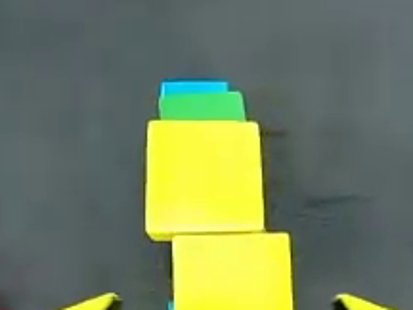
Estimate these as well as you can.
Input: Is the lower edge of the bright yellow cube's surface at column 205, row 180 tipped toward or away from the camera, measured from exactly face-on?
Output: toward
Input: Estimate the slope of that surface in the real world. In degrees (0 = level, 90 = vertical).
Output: 1°
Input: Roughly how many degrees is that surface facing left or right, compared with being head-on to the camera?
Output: 3° right
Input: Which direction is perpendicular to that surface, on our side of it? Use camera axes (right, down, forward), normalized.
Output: [0.05, -0.31, -0.95]
